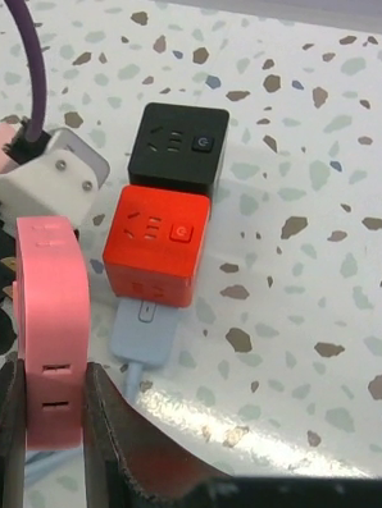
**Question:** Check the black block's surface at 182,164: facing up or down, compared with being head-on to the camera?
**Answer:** Up.

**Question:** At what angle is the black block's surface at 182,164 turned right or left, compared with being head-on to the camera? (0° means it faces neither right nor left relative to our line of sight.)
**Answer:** Left by 1 degree.

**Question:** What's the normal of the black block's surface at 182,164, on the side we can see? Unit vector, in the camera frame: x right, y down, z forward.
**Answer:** (0.01, -0.39, -0.92)

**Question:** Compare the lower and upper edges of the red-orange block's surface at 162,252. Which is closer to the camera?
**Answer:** The lower edge.

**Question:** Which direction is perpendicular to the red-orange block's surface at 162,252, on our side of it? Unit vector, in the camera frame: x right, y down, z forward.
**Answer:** (0.01, -0.43, -0.91)

